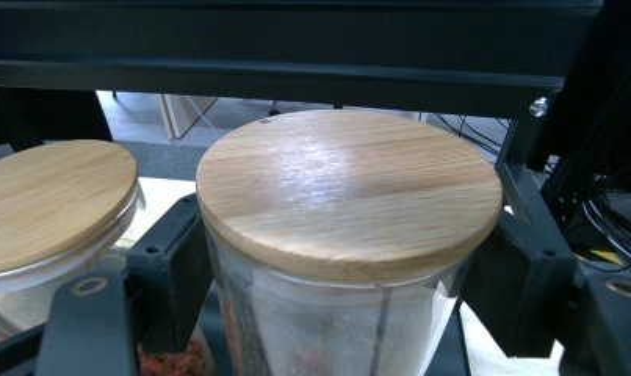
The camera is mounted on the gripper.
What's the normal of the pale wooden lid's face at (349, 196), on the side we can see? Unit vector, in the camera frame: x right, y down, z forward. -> [0.02, -0.81, -0.58]
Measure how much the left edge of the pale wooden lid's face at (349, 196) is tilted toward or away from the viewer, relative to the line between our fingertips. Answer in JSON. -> {"direction": "away", "degrees": 1}
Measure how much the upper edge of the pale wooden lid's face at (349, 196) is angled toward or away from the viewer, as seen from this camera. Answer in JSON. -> {"direction": "away", "degrees": 53}
